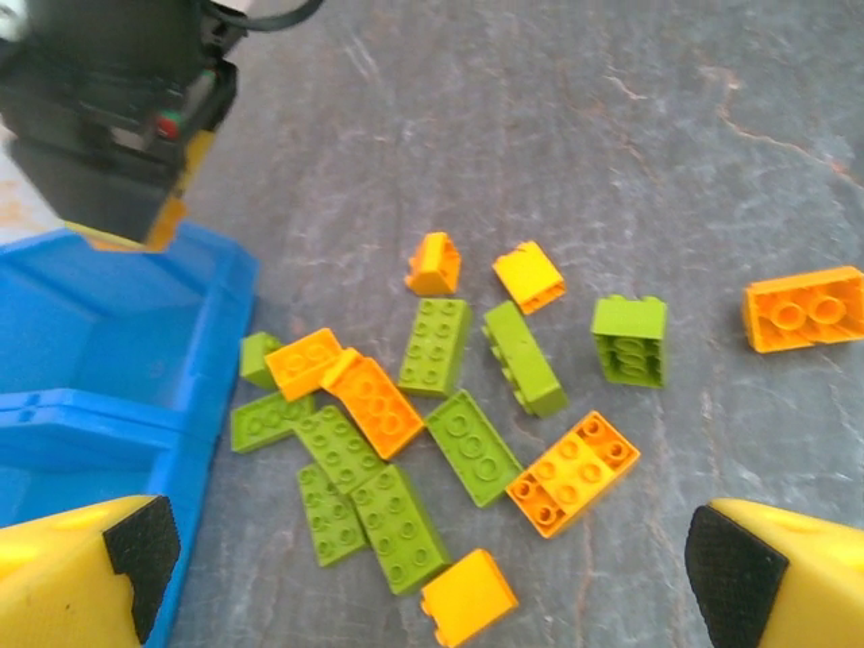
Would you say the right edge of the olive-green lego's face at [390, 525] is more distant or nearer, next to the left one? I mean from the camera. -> Nearer
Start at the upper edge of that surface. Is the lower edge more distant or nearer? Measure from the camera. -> Nearer
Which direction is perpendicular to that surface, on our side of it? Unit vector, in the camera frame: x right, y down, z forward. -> [-0.36, -0.47, -0.81]
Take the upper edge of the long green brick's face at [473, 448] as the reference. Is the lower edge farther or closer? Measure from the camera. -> Closer
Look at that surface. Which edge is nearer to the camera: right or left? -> Right
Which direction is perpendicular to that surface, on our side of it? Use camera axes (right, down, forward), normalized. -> [-0.36, -0.46, -0.81]
